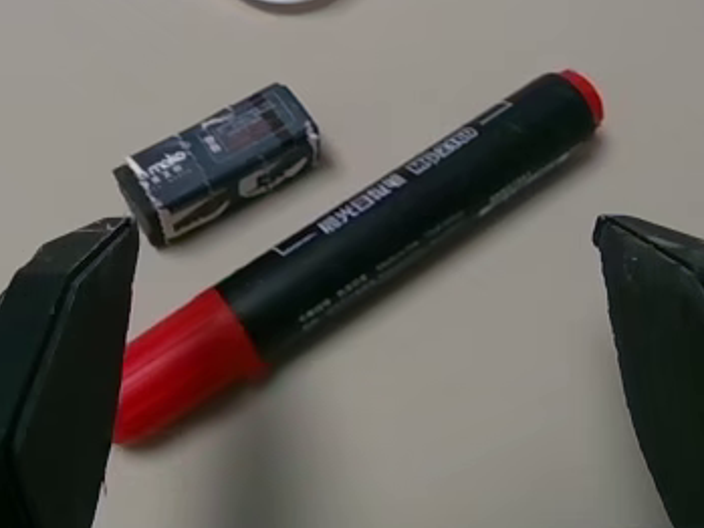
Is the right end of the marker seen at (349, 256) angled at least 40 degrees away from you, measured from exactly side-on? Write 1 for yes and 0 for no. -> 0
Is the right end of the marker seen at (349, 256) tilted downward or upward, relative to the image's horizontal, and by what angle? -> 33 degrees up
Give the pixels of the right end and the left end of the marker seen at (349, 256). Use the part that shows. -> (597, 92) and (102, 419)
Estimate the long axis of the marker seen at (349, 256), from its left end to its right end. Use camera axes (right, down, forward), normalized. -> (0.79, -0.53, 0.31)
